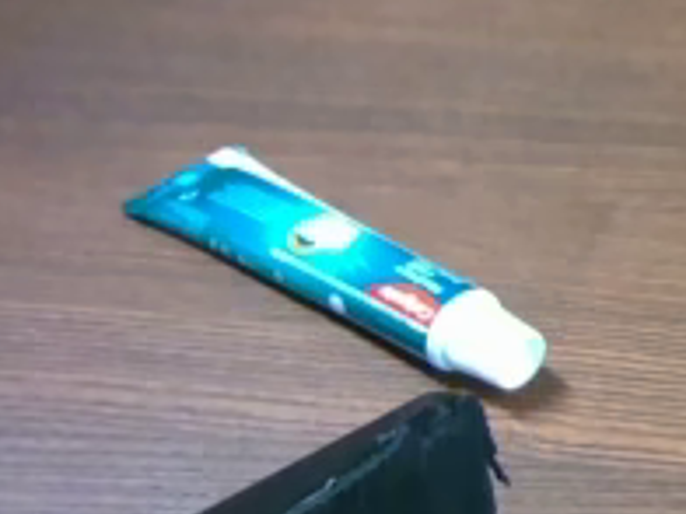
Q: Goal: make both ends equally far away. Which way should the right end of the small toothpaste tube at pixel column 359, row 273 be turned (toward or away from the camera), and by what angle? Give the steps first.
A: Ends: right column 536, row 370; left column 161, row 165
Axis, left to right (right, down, forward): (0.59, 0.38, -0.71)
Result: turn it away from the camera by 46 degrees
